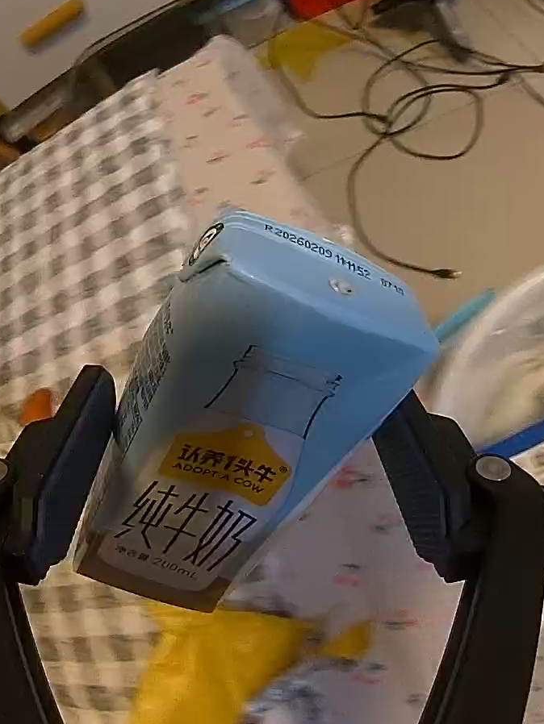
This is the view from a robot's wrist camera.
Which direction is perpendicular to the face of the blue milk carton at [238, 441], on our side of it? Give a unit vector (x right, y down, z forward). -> [0.02, 0.53, -0.85]
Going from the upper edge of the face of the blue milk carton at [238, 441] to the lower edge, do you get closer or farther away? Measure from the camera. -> Farther away.
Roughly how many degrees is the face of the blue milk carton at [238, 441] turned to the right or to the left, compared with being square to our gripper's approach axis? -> To the left by 2°.
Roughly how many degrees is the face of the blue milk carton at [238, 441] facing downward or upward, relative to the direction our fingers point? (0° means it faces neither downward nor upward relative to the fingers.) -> Downward by 4°.
